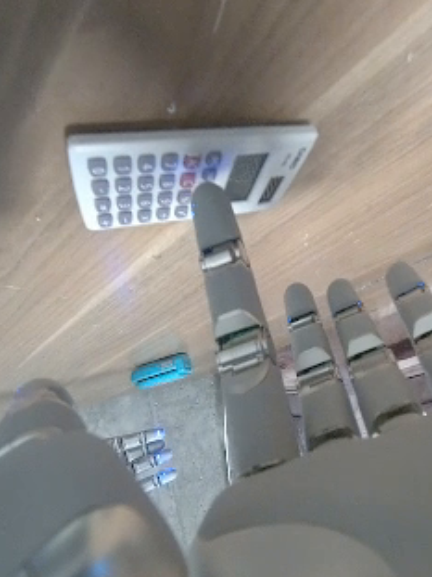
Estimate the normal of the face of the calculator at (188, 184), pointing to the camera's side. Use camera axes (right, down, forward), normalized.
(0.25, 0.93, -0.29)
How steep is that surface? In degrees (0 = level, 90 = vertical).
3 degrees
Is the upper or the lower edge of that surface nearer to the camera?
The upper edge
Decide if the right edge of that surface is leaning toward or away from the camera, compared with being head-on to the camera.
Away
